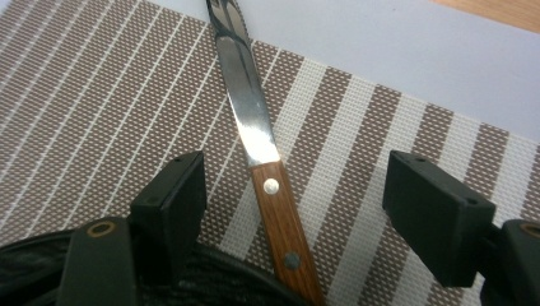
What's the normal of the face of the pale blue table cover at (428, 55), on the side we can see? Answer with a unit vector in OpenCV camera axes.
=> [-0.06, -0.22, -0.97]
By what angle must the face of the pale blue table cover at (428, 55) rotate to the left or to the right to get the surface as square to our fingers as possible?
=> turn it to the right by 4°
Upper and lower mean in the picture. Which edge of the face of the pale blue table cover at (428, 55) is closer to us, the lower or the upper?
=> the lower edge
